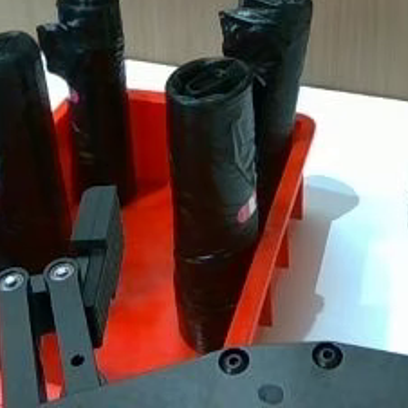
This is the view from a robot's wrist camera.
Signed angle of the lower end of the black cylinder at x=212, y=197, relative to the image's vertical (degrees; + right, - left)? -2
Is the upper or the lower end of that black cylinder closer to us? The upper end
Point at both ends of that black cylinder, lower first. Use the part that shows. x=206, y=352 and x=218, y=58
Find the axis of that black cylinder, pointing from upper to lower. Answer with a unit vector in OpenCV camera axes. [-0.02, 0.77, 0.64]
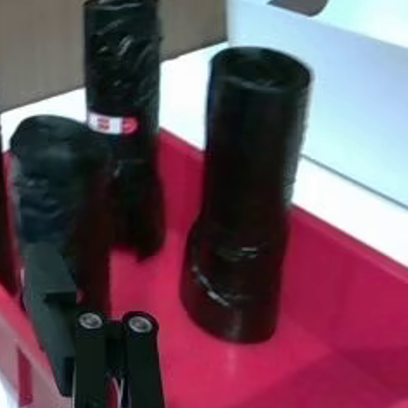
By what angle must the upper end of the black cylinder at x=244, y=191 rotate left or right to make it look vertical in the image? Turn it 8° left
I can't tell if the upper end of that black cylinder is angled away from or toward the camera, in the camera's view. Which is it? Toward the camera
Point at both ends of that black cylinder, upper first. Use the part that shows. x=264, y=49 and x=223, y=338
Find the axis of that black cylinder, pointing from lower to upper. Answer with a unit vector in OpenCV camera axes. [0.11, -0.78, -0.61]
